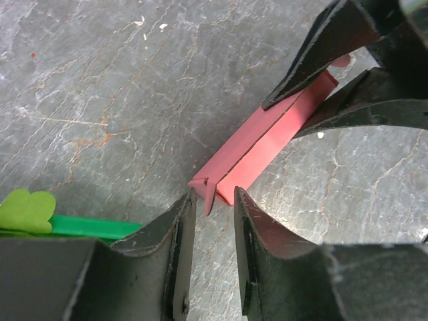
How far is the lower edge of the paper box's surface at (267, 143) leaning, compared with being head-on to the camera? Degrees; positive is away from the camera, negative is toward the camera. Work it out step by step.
Normal (right, down, forward): x=0.37, y=0.06, z=-0.93
Result: 0
